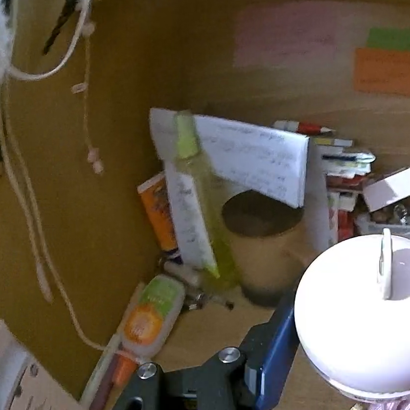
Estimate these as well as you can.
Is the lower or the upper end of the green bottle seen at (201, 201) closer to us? Upper.
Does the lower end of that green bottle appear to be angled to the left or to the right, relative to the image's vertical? Right.
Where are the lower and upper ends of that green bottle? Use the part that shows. (230, 288) and (184, 111)
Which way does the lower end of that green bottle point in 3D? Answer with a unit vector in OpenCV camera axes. (0.25, 0.88, 0.40)
